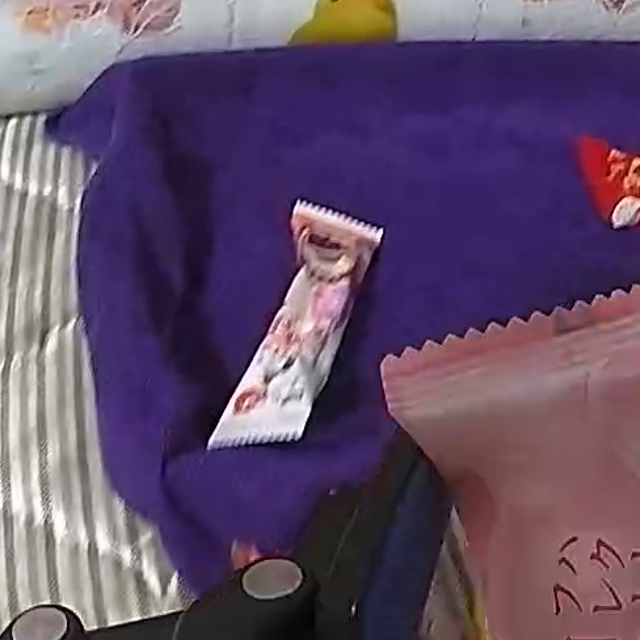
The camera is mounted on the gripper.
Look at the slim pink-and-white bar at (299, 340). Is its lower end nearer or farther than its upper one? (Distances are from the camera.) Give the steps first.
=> Ends: lower (247, 464); upper (356, 218)
Axis, upper to lower (right, down, forward): [-0.32, 0.70, -0.64]
Result: Nearer
